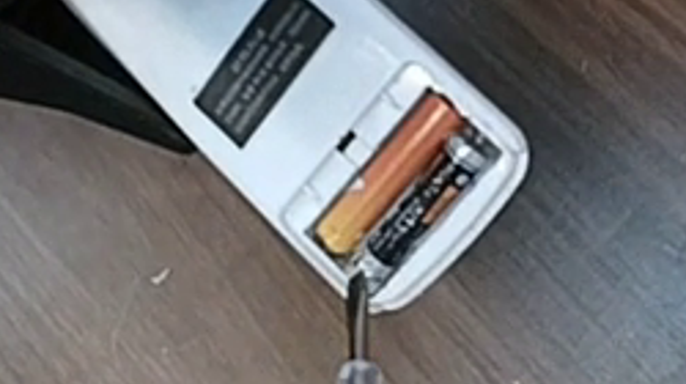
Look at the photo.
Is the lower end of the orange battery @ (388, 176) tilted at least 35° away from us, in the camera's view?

no

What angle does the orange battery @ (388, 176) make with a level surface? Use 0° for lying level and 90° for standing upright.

18°

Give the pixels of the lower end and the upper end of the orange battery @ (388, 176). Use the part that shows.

(326, 249) and (450, 103)

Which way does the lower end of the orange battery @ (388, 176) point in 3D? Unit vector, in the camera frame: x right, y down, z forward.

[-0.61, 0.73, 0.32]

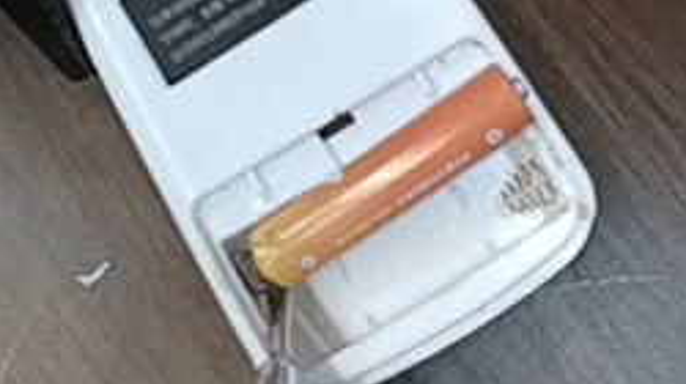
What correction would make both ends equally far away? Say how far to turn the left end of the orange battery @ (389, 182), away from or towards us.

turn it towards us by 3°

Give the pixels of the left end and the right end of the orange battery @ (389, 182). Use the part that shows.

(258, 270) and (518, 91)

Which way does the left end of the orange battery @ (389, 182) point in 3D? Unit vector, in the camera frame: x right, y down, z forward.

[-0.82, 0.56, 0.10]

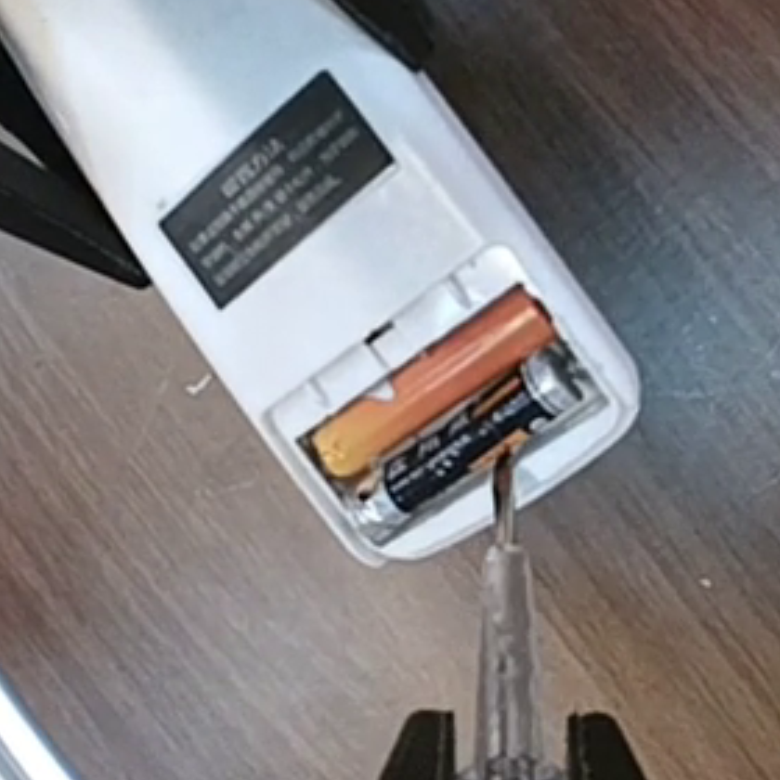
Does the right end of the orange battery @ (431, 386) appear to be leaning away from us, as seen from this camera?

no

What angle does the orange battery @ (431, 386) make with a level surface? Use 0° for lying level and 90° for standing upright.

14°

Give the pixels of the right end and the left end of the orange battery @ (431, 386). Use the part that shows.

(542, 309) and (320, 463)

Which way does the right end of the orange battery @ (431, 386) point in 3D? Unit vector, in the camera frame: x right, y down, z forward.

[0.73, -0.52, -0.44]

